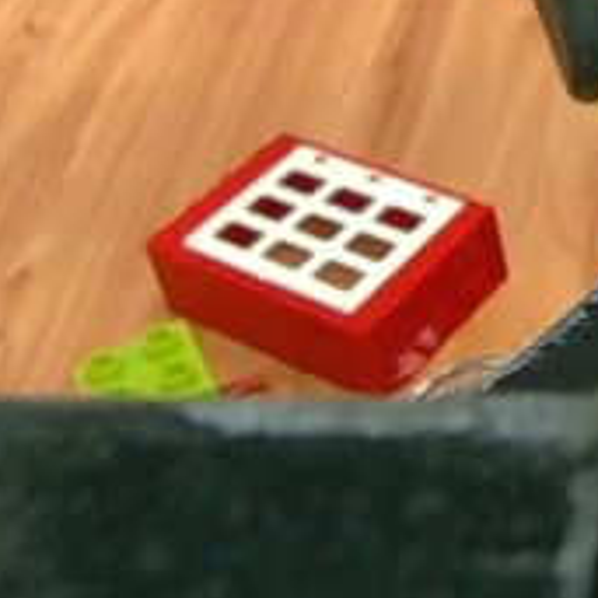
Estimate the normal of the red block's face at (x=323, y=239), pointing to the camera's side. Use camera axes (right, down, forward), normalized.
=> x=-0.26, y=-0.71, z=-0.66
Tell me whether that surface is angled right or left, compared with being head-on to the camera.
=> left
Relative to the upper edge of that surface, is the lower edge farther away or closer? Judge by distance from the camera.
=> closer
